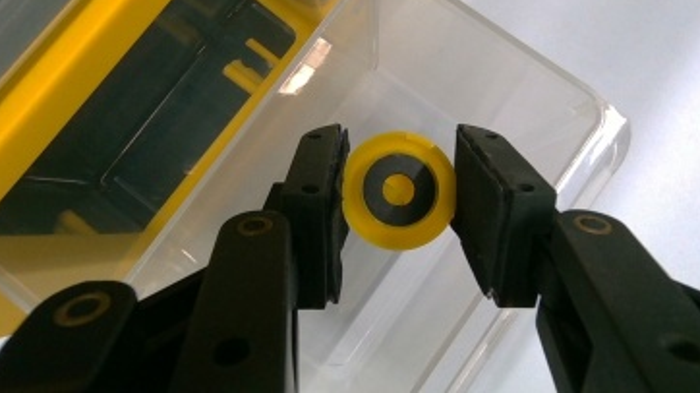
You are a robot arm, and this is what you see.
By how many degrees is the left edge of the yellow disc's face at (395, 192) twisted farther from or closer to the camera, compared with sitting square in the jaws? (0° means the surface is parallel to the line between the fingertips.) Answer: Farther by 1°
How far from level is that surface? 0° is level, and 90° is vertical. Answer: 8°
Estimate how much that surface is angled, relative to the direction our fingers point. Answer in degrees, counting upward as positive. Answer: 18
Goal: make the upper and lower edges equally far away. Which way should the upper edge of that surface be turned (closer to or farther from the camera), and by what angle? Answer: Turn it farther from the camera by 4°
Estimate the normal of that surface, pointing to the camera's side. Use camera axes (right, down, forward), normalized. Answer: (-0.06, 0.07, -1.00)
